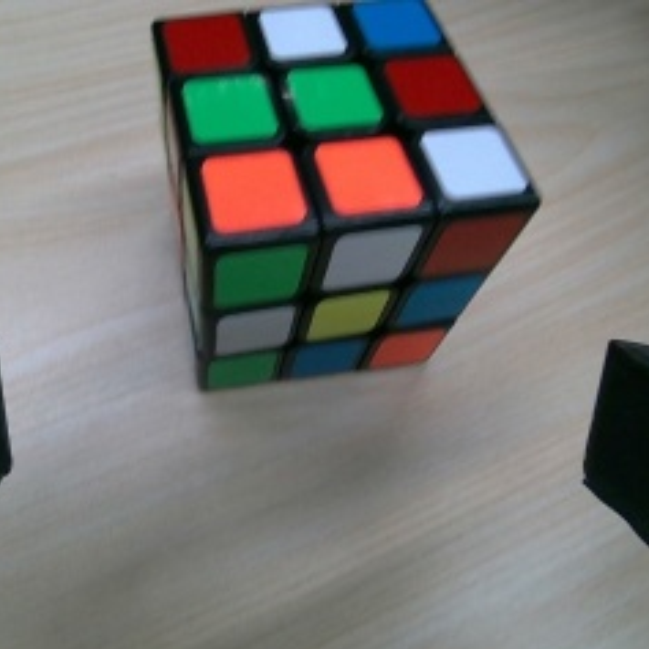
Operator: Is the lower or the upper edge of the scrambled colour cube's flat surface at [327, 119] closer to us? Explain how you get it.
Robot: Normal (right, down, forward): (0.13, -0.47, -0.87)
Result: Lower.
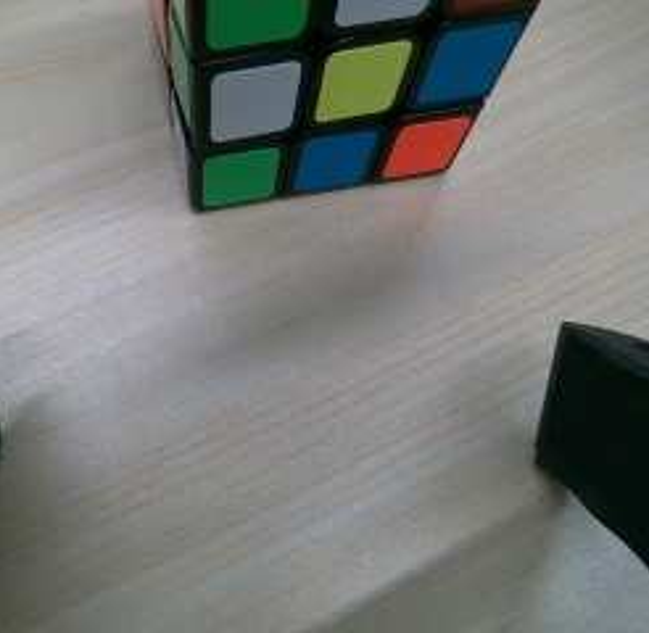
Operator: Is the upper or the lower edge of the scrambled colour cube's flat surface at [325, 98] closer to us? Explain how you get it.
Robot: Normal (right, down, forward): (0.28, 0.84, -0.46)
Result: Upper.
